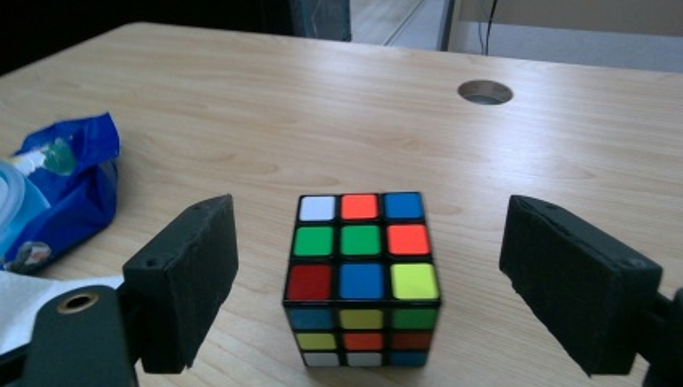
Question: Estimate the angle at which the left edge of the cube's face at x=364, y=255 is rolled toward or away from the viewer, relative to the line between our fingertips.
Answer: Away by 4°

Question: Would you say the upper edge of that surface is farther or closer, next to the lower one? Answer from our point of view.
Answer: Farther

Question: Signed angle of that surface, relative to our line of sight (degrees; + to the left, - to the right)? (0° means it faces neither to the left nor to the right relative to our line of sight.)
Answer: 1

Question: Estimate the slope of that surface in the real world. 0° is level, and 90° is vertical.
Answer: 1°

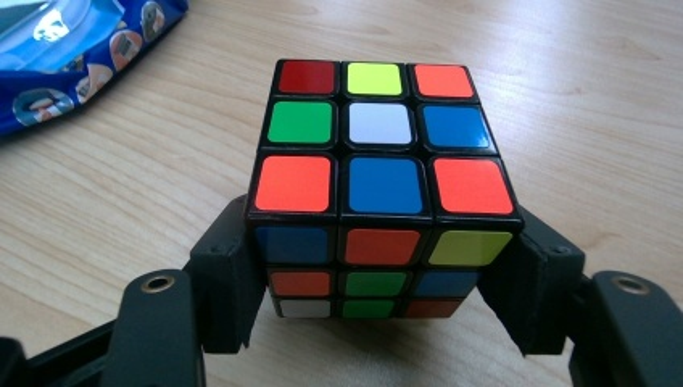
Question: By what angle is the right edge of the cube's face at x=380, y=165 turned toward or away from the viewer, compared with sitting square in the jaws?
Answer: Away by 2°

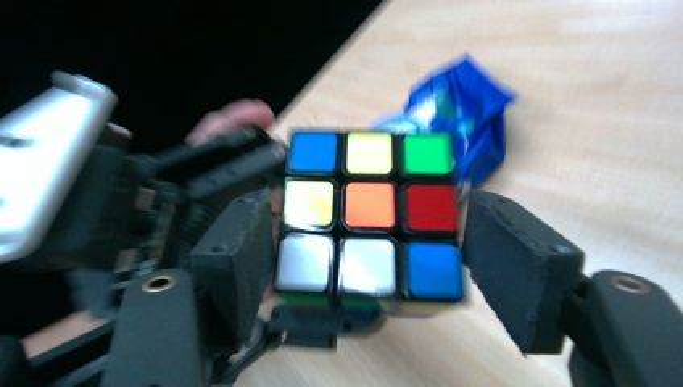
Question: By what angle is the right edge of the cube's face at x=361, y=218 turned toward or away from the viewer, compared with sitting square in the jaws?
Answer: Toward by 3°

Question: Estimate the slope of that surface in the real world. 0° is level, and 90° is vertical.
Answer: 35°

